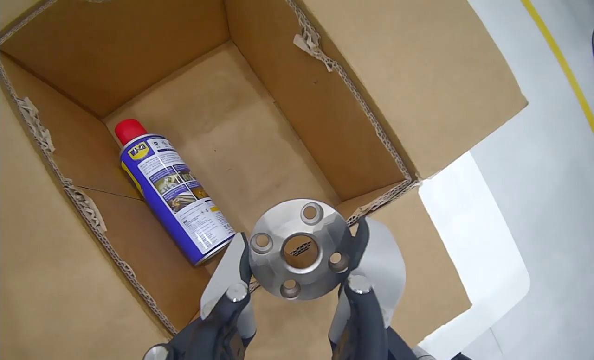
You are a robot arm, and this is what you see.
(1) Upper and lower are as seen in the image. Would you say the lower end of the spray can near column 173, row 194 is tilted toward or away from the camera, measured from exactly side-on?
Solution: Toward.
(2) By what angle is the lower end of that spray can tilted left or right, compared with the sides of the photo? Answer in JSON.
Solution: {"direction": "right", "degrees": 35}
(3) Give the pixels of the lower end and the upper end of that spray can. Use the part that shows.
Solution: column 215, row 254 and column 123, row 121
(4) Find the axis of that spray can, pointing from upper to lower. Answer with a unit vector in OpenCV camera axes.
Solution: [0.56, 0.82, -0.11]
